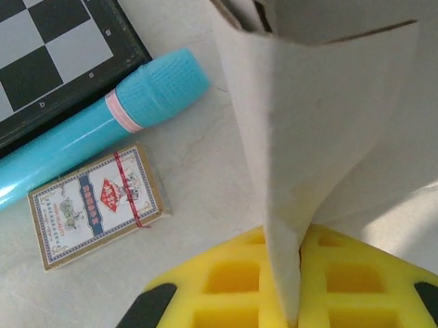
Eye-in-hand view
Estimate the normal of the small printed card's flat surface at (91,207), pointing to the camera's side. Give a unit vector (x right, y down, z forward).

[-0.24, -0.17, -0.95]

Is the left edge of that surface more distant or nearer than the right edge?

More distant.

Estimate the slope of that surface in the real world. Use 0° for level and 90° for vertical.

1 degree.

